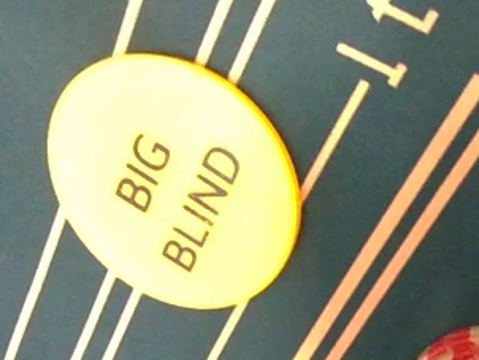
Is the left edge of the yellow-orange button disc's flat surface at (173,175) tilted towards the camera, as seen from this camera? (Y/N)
N
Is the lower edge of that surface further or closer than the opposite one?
Further.
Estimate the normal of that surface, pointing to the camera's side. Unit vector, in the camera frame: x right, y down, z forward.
(-0.38, 0.21, -0.90)
